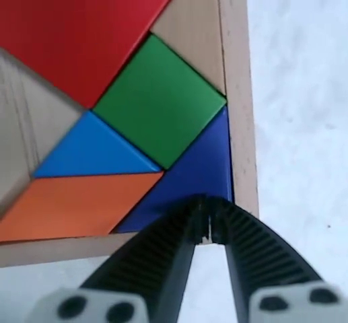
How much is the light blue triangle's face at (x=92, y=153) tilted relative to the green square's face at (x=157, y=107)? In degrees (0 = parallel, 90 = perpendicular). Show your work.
Normal (right, down, forward): x=-0.07, y=0.31, z=-0.95
Other normal: x=-0.07, y=0.28, z=-0.96
Result: 1°
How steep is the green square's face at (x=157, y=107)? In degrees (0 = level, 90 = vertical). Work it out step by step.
Normal (right, down, forward): x=-0.07, y=0.28, z=-0.96
Up: x=-0.10, y=0.23, z=-0.97
Result: 4°
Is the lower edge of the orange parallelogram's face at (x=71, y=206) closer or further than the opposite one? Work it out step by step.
Normal (right, down, forward): x=-0.04, y=0.32, z=-0.95
Result: further
